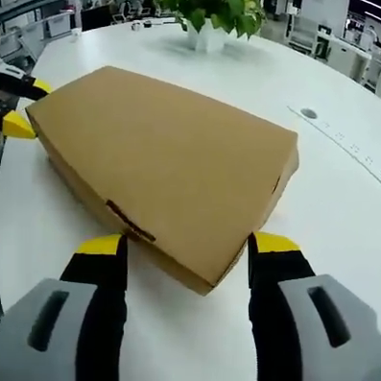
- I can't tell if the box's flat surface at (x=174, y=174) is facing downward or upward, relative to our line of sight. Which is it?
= up
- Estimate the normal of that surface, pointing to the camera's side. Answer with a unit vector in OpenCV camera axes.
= x=0.04, y=-0.57, z=-0.82
